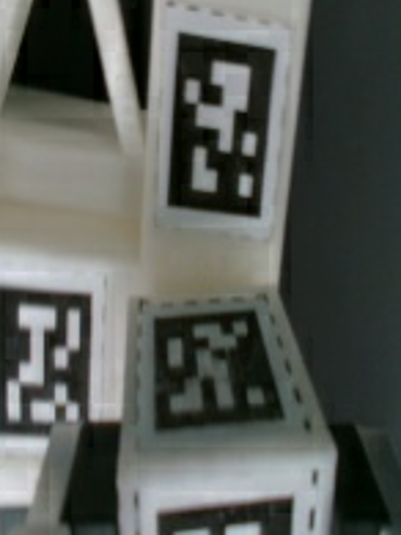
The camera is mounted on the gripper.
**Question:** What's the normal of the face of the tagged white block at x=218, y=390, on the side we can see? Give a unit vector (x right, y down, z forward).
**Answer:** [0.01, -0.90, -0.44]

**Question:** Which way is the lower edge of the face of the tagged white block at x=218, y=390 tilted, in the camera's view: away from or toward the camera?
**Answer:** toward

